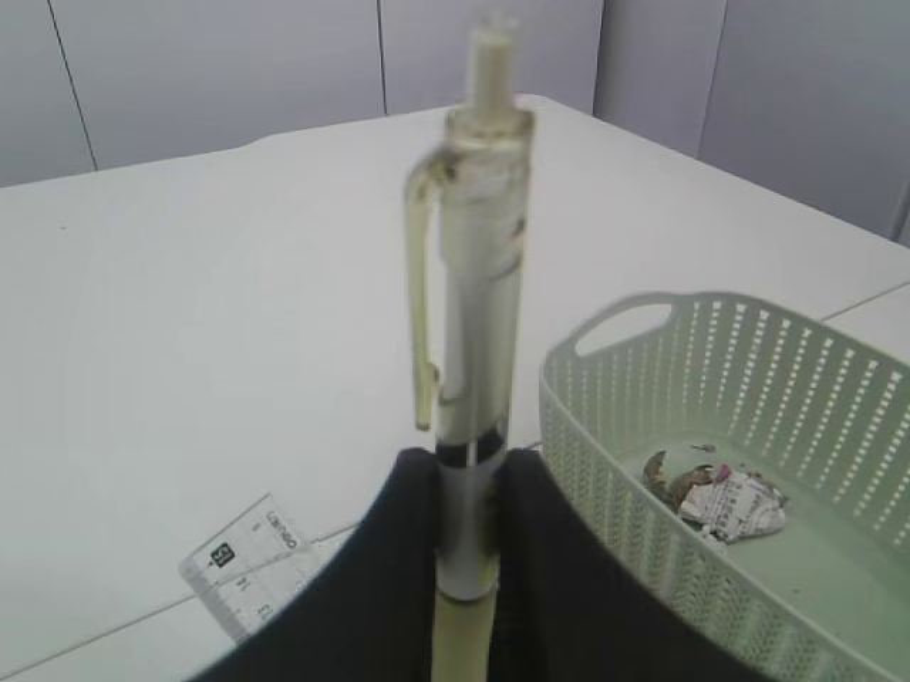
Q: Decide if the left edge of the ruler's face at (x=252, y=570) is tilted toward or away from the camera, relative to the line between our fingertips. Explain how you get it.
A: Normal (right, down, forward): (0.62, -0.06, -0.78)
Line between the fingertips: (1.00, 0.01, 0.00)
Result: toward the camera
